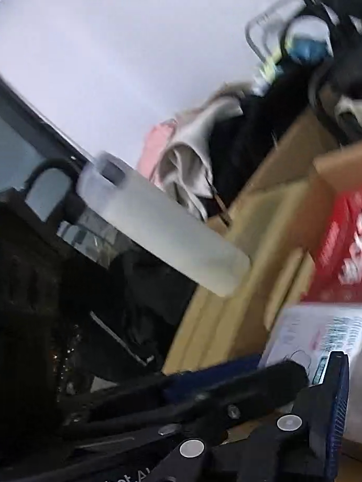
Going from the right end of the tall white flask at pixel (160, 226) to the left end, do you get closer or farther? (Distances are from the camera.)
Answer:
closer
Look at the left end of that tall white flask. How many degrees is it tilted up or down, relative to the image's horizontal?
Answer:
up by 37°
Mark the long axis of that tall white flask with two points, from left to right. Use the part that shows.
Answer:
(85, 166) and (240, 283)
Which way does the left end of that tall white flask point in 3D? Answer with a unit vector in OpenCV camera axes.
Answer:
(-0.80, -0.55, -0.25)
